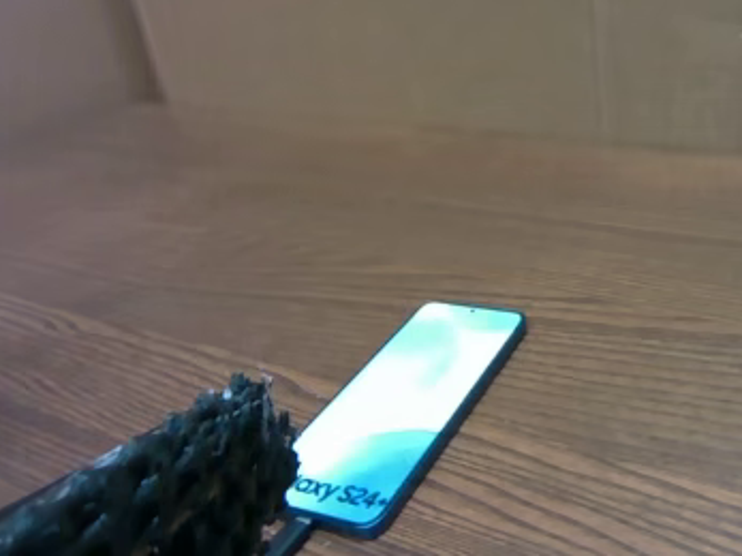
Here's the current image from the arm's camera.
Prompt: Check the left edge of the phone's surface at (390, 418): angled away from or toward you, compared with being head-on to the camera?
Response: Away from me

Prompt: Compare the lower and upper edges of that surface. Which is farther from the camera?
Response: The upper edge

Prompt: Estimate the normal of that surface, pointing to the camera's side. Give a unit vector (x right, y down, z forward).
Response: (-0.24, -0.84, -0.49)

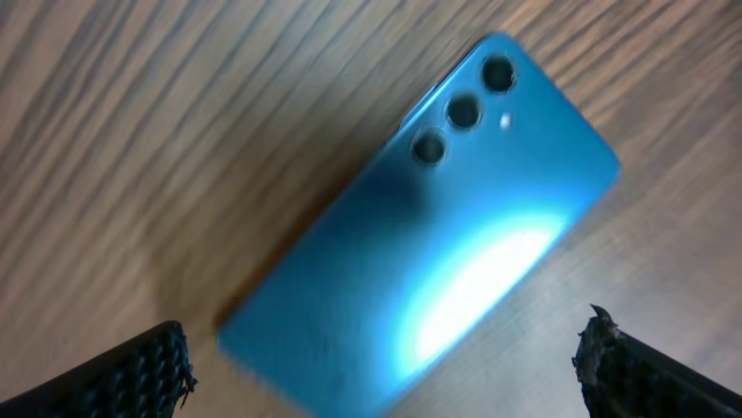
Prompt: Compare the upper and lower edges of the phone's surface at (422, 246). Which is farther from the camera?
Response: The lower edge

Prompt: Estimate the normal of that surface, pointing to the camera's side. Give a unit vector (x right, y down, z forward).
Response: (0.07, 0.23, -0.97)

